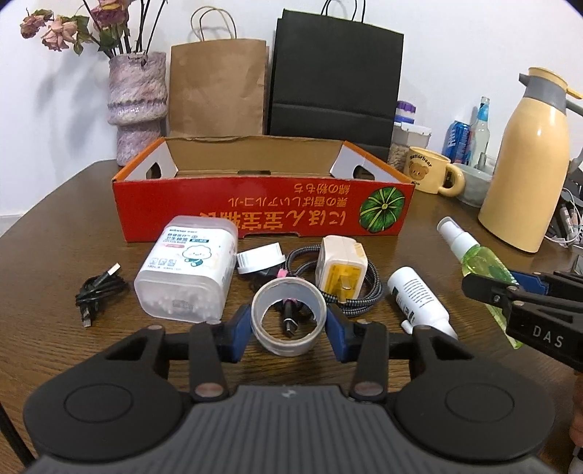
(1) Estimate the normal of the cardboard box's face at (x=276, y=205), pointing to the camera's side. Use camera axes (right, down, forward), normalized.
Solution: (0.20, 0.56, -0.80)
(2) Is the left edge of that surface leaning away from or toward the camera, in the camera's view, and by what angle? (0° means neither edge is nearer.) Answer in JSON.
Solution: {"direction": "toward", "degrees": 10}
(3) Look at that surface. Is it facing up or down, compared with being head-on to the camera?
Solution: Down.
